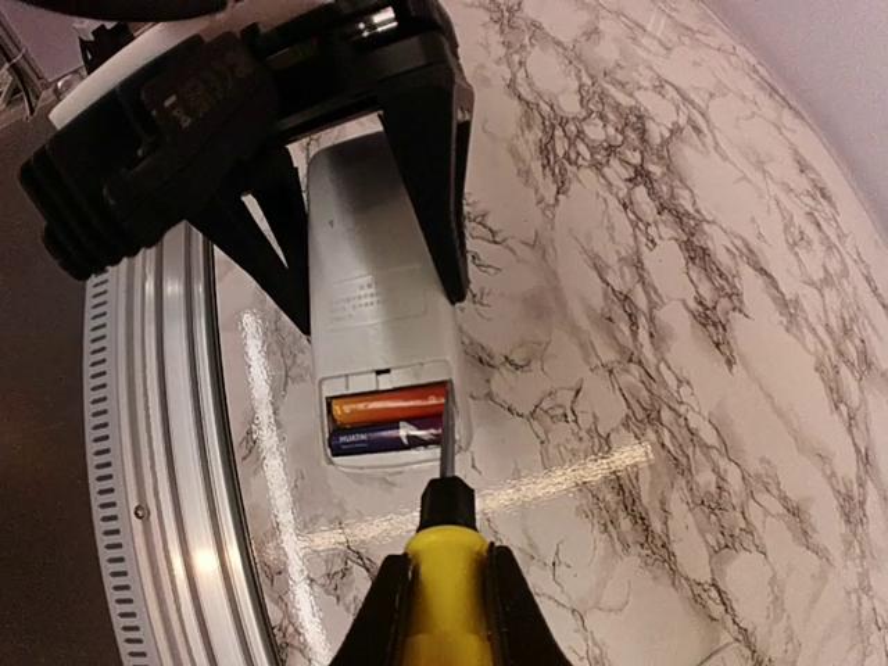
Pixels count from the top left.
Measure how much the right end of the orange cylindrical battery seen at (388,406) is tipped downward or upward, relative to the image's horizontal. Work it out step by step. Ends: right (448,399); left (329,412)
Result: Up by 6°
